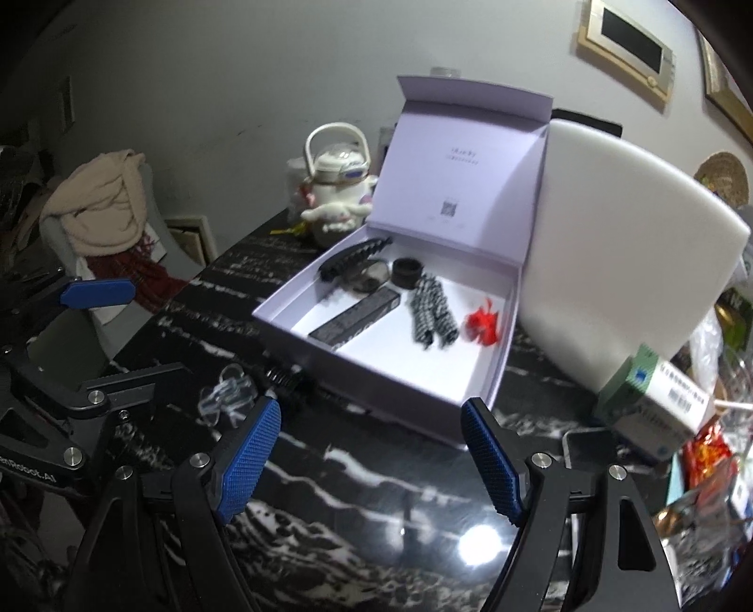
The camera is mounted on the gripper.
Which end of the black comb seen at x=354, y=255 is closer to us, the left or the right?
Left.
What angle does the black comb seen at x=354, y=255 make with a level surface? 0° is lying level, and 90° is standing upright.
4 degrees.
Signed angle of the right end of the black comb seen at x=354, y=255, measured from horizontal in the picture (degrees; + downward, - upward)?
-28
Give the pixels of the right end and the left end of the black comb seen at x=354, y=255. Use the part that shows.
x=390, y=236 and x=319, y=275
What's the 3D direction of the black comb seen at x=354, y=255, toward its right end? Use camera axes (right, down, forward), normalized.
(0.60, -0.46, 0.66)
